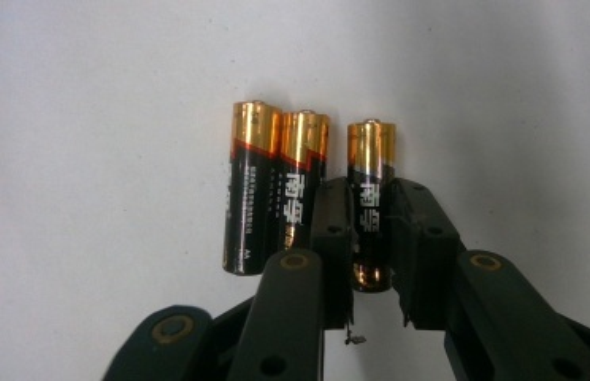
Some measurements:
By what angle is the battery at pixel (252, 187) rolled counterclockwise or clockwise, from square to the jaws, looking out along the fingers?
5° clockwise
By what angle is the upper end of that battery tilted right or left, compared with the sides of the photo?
4° right
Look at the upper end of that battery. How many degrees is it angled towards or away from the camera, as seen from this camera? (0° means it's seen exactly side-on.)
6° towards
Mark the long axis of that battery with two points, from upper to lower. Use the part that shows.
(258, 100) and (246, 274)
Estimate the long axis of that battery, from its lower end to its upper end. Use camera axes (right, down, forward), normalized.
(0.08, -0.99, -0.09)
